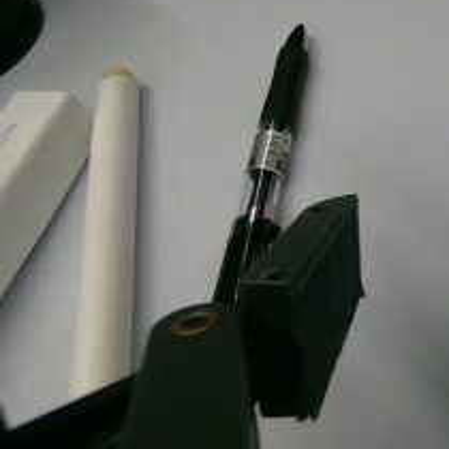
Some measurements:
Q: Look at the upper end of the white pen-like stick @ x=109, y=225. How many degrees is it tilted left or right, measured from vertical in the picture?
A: 3° right
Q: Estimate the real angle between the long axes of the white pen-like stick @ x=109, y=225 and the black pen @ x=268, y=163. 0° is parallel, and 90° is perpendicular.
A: 18°
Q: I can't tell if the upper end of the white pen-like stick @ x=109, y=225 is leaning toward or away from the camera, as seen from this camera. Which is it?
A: away from the camera
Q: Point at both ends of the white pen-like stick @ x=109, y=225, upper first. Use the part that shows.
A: x=118, y=67 and x=100, y=391
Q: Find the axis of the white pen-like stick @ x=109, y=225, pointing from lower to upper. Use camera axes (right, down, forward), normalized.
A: (-0.08, -0.84, 0.54)
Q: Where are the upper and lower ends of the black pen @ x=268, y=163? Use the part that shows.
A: x=302, y=25 and x=234, y=303
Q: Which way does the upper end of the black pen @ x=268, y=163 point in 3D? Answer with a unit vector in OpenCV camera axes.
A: (0.21, -0.88, 0.42)
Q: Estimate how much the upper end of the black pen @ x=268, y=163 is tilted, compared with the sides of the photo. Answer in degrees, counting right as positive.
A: 14
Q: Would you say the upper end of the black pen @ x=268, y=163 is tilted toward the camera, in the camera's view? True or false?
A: false
